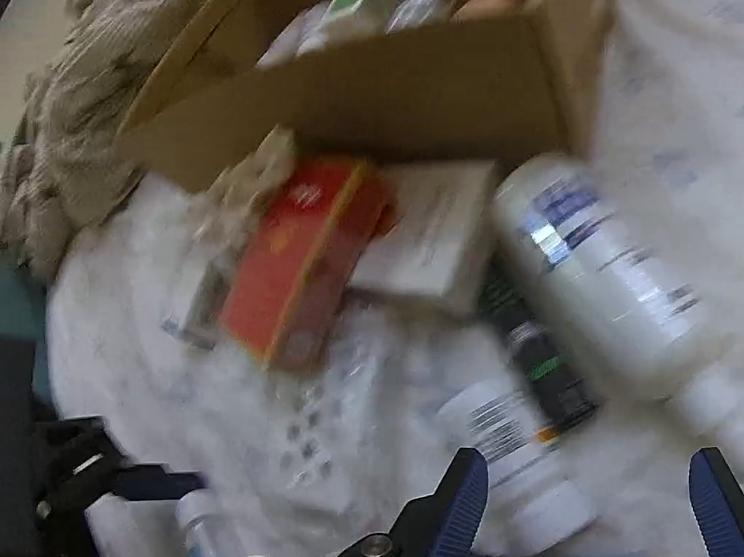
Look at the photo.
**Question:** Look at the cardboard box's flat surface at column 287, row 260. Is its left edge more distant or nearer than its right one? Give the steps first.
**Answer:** Normal (right, down, forward): [-0.58, -0.30, -0.76]
Result: more distant

